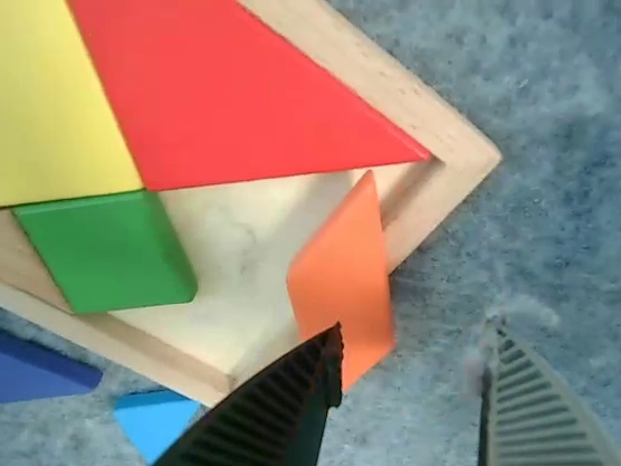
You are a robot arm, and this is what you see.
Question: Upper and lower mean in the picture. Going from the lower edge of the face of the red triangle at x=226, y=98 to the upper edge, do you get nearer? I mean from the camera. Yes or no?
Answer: Yes.

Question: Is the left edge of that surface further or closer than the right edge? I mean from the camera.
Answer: Further.

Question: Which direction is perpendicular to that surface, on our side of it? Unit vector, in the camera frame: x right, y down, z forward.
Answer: (-0.12, 0.49, -0.86)

